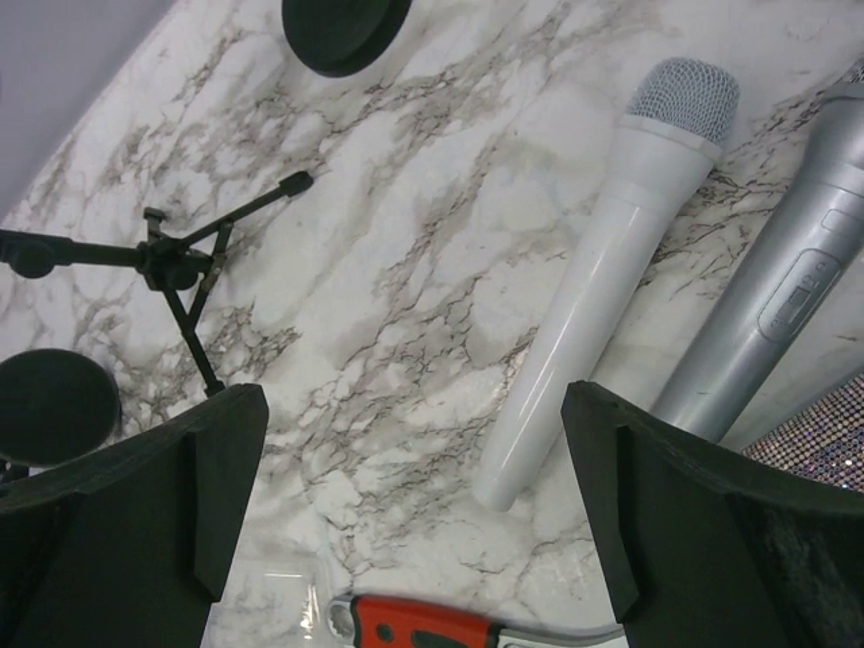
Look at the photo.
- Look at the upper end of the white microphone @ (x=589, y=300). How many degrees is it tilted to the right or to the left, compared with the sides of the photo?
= 27° to the right
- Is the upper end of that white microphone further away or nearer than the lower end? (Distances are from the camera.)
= nearer
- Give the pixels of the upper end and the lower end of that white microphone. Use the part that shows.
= (x=709, y=64) and (x=483, y=504)
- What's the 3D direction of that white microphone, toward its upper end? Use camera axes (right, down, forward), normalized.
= (0.36, -0.87, -0.33)
